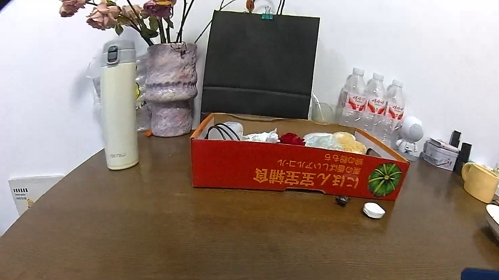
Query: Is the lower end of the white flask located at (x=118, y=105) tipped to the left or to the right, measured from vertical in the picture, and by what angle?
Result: To the left by 1°
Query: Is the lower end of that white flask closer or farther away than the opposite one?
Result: Farther away
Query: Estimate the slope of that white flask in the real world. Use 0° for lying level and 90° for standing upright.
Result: 86°
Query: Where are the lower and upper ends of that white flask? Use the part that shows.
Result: (x=121, y=170) and (x=123, y=41)
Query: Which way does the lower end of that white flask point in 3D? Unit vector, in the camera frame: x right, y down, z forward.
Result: [-0.14, 0.96, 0.26]
